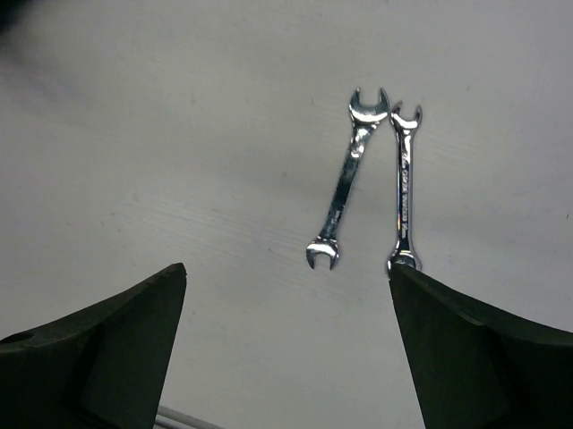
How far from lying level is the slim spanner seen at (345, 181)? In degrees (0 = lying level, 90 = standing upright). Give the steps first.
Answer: Ends: upper (375, 86); lower (317, 269)
Axis, lower to upper (right, down, forward): (0.28, -0.94, -0.19)
Up: (-0.15, 0.16, -0.98)
Result: 0 degrees
